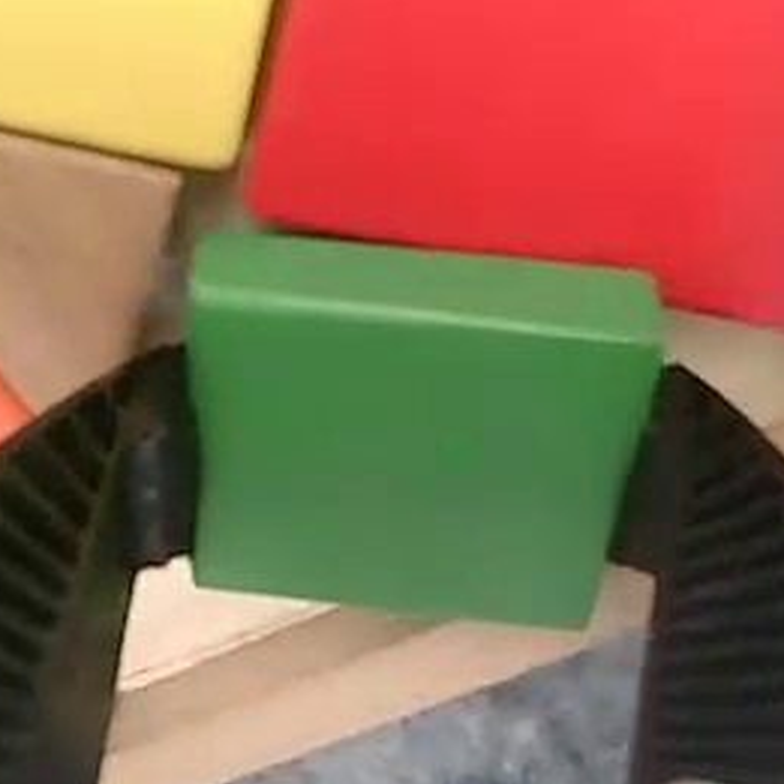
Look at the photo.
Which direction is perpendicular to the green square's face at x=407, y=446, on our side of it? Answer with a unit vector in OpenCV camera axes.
[-0.11, 0.67, -0.73]
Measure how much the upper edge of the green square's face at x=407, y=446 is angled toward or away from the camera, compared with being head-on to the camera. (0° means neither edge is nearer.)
45° toward.
